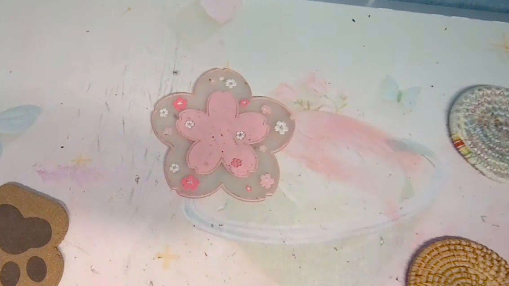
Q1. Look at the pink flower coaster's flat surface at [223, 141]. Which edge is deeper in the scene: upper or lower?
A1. Upper.

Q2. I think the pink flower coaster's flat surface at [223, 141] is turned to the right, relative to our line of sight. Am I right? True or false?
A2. True.

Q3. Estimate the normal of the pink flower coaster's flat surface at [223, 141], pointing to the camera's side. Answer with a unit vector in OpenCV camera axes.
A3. x=0.30, y=-0.48, z=-0.83

